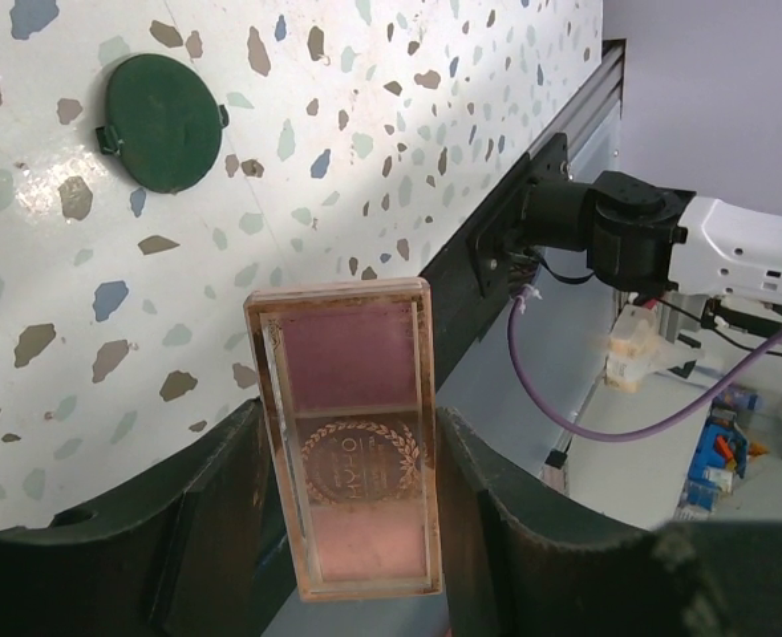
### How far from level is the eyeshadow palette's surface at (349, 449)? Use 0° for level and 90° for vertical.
51°

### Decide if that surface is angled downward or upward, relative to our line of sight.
Down

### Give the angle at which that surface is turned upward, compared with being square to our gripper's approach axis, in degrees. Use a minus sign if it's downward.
26

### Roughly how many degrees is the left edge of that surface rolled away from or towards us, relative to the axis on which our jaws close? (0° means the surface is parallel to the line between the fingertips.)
0°

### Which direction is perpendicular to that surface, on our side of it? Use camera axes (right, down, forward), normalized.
x=0.03, y=0.37, z=-0.93

